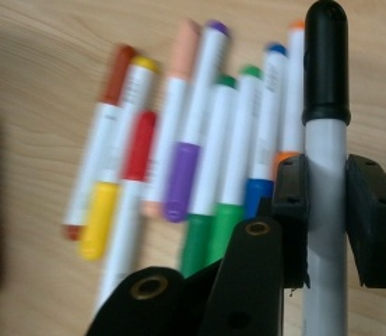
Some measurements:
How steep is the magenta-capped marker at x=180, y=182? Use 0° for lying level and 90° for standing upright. 0 deg
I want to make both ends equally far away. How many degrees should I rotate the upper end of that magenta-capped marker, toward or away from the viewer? Turn it 6 deg toward the viewer
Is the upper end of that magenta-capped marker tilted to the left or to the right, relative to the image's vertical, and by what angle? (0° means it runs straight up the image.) 12 deg to the right
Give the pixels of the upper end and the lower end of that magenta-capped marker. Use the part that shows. x=188, y=143 and x=172, y=221
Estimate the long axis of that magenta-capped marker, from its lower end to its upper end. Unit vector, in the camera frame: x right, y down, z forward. (0.18, -0.97, 0.16)
